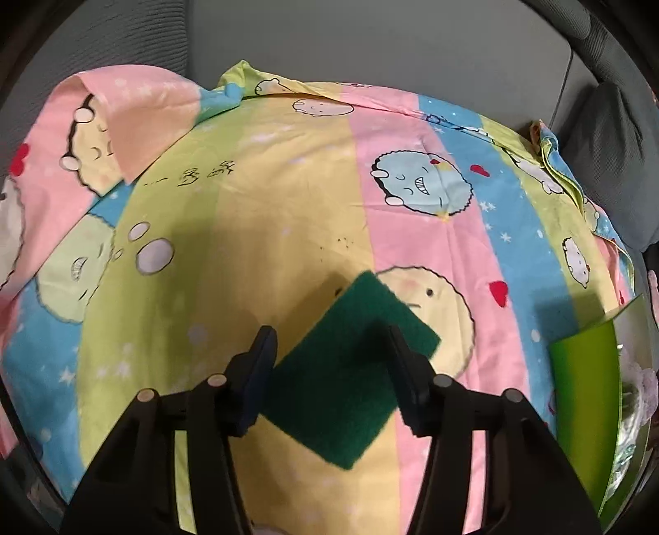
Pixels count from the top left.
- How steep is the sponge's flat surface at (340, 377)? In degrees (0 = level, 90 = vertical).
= 1 deg
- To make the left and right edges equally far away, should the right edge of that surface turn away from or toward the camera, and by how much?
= turn it toward the camera by 8 deg
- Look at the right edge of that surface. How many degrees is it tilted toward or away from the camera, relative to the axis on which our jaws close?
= away by 5 deg
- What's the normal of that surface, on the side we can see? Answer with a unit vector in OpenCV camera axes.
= (0.09, -0.48, -0.87)
